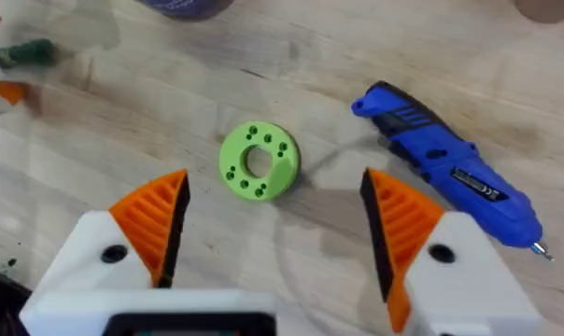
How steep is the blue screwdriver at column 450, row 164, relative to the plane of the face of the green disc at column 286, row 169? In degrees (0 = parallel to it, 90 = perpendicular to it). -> 4 degrees
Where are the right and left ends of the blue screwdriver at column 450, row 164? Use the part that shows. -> column 553, row 259 and column 368, row 88
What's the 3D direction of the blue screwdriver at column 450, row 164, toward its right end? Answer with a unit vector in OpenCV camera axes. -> [0.67, 0.72, -0.19]
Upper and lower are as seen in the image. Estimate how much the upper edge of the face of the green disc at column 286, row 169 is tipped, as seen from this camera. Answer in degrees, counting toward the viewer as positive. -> 2
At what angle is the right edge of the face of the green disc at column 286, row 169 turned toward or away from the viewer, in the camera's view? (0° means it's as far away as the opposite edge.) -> Toward the viewer by 10 degrees
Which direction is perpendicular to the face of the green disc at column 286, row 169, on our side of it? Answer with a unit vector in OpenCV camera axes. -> [-0.19, 0.03, -0.98]
